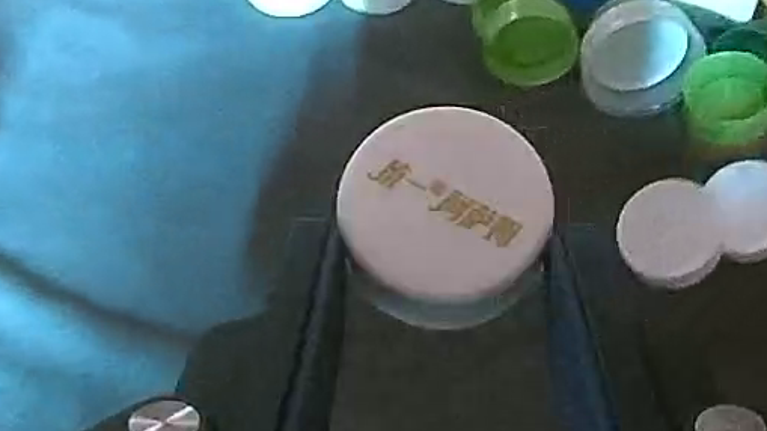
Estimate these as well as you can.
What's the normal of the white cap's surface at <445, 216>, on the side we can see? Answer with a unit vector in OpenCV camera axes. (-0.06, -0.42, -0.91)
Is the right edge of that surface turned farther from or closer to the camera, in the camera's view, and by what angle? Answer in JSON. {"direction": "none", "degrees": 0}
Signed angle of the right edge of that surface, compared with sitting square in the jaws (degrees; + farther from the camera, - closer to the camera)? -1
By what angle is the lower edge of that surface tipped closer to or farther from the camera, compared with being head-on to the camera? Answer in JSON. {"direction": "closer", "degrees": 25}
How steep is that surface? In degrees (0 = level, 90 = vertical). 10°.
